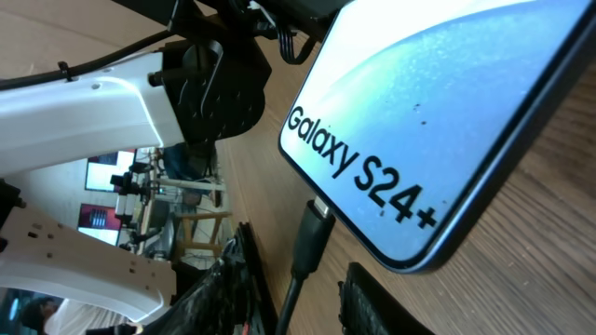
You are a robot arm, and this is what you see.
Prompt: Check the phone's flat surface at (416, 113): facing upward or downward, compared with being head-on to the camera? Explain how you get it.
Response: Normal (right, down, forward): (-0.76, -0.24, -0.60)
Result: up

